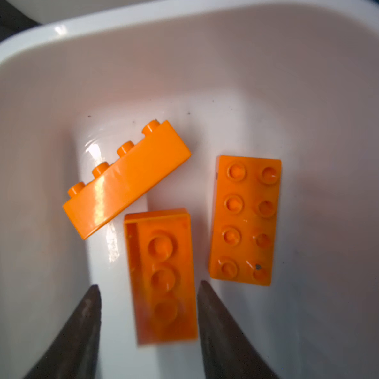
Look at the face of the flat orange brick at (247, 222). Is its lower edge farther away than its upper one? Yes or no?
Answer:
Yes
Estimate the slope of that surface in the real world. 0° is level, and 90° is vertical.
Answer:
1 deg
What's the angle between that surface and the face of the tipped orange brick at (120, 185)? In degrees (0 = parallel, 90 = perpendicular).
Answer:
0 deg
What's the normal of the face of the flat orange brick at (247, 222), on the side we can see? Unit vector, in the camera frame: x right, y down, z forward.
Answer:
[0.06, 0.12, -0.99]
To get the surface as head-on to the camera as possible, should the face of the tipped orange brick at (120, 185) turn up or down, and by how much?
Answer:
Turn it 6 deg up
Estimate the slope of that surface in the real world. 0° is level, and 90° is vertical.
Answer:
1 deg
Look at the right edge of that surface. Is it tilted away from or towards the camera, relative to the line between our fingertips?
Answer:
Towards the camera
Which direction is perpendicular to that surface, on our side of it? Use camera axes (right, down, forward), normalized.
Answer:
[0.06, 0.12, -0.99]
